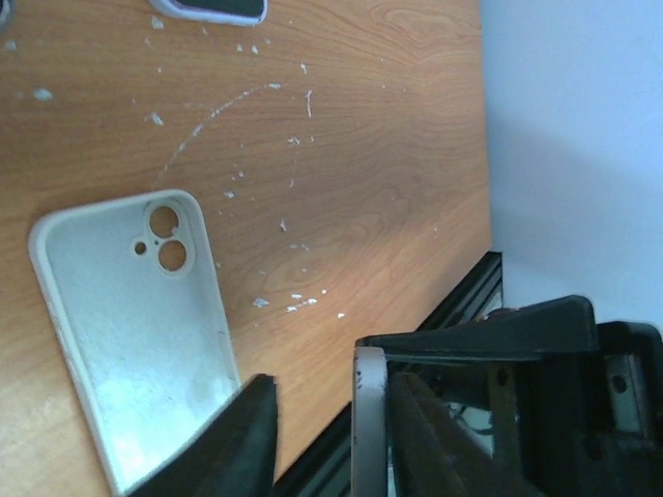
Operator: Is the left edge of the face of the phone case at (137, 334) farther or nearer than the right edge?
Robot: Nearer.
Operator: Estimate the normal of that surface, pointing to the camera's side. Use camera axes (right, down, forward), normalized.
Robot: x=0.78, y=0.04, z=-0.62
